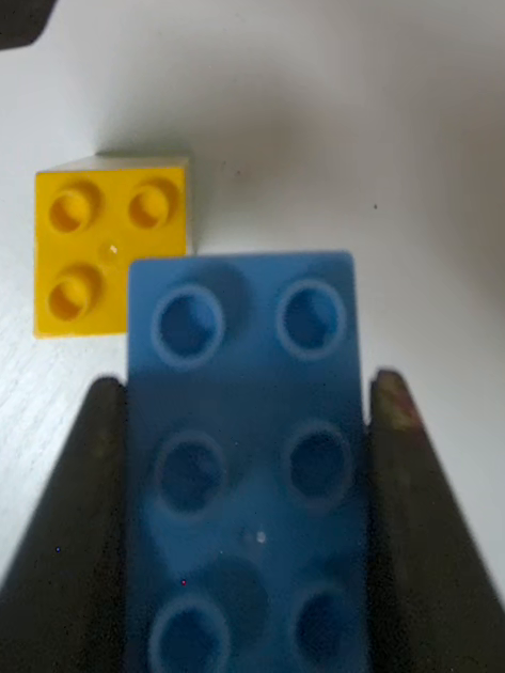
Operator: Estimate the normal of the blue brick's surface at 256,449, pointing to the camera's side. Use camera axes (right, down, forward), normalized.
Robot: [0.05, 0.10, -0.99]
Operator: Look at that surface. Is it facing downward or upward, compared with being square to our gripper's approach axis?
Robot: Upward
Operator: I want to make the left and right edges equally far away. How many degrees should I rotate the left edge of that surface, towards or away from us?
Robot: Turn it 3° away from us
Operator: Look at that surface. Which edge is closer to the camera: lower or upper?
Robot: The upper edge
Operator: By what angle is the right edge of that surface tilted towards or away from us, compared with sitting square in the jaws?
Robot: 2° away from us
